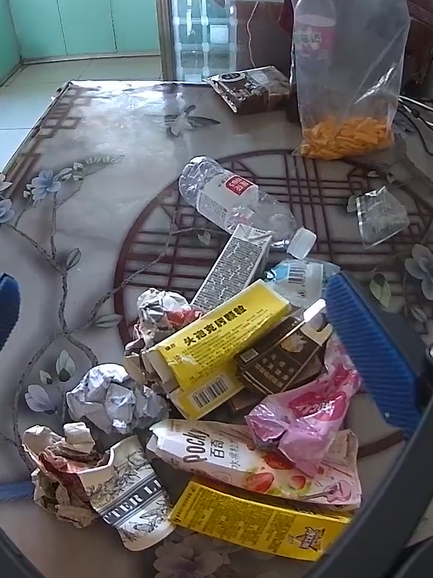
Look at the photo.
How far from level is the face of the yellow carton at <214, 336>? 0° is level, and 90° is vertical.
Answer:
8°
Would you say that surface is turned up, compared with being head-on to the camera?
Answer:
Yes
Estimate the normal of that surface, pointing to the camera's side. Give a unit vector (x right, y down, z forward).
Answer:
[-0.03, -0.62, -0.79]
